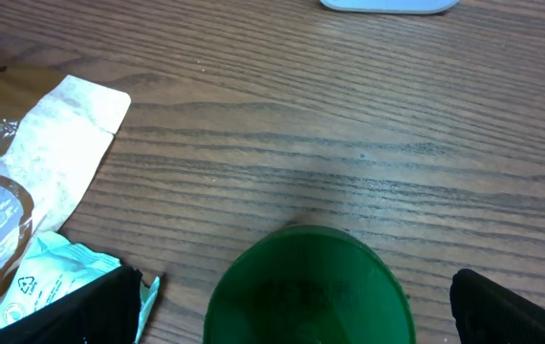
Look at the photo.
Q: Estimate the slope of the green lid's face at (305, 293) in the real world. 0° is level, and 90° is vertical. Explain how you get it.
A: Normal (right, down, forward): (-0.13, -0.14, -0.98)
Up: (-0.14, -0.14, -0.98)
Result: 1 degree
